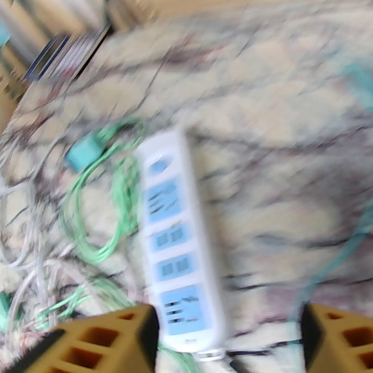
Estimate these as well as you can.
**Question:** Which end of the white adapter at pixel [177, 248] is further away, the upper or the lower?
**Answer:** upper

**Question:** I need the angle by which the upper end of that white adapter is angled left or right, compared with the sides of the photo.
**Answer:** 10 degrees left

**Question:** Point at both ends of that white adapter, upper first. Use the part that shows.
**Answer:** [161, 129] and [200, 362]

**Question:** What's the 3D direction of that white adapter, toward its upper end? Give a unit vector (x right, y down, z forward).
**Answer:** [-0.14, -0.85, 0.50]

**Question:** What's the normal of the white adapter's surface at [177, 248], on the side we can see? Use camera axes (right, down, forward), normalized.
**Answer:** [-0.46, -0.40, -0.79]

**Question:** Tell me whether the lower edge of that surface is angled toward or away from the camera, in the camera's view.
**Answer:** toward

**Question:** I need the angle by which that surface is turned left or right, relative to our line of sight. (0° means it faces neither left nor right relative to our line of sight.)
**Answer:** 30 degrees left

